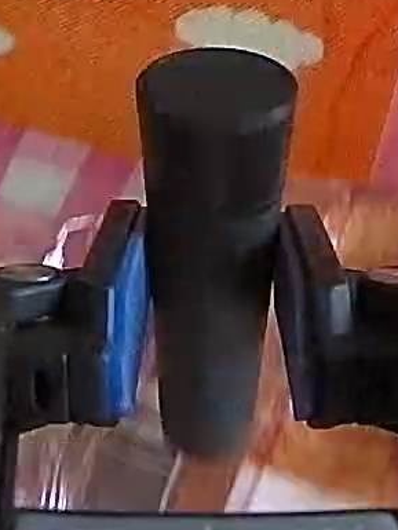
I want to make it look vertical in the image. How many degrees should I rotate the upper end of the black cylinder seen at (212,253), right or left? Turn it left by 2 deg
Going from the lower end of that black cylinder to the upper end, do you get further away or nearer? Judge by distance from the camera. Nearer
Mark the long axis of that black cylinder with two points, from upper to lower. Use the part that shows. (217,48) and (206,457)
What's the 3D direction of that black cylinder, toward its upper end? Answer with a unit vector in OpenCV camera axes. (0.01, -0.70, -0.72)
